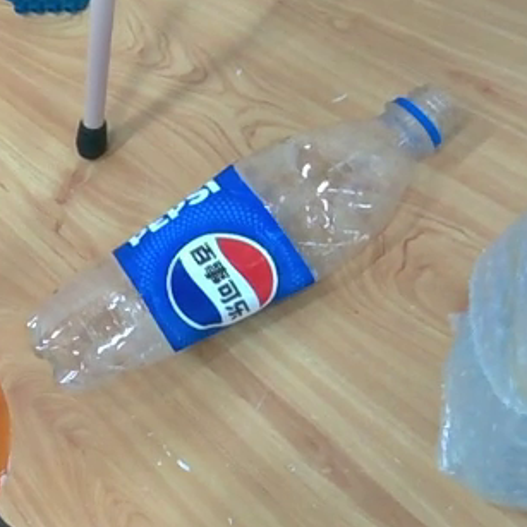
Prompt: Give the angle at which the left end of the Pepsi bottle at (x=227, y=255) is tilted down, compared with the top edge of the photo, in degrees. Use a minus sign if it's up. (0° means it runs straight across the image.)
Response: 31

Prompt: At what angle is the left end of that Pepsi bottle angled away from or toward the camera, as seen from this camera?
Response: 4 deg toward the camera.

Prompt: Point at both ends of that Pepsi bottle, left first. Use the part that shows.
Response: (x=45, y=365) and (x=462, y=113)

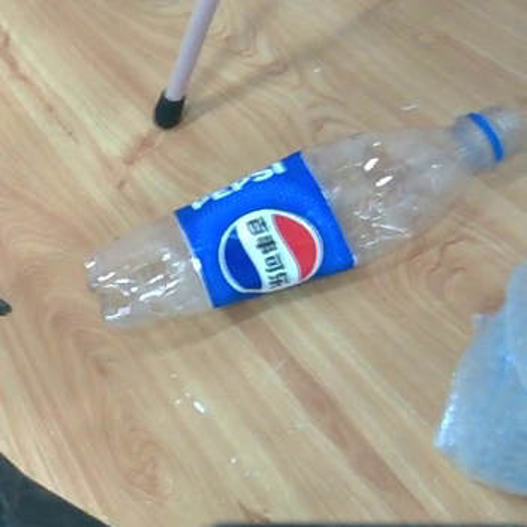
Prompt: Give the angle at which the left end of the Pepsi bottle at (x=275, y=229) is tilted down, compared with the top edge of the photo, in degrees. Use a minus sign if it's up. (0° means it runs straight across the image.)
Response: 21

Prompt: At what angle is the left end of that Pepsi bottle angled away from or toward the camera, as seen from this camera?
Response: 8 deg toward the camera.

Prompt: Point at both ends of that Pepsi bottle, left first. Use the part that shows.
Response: (x=96, y=299) and (x=526, y=132)

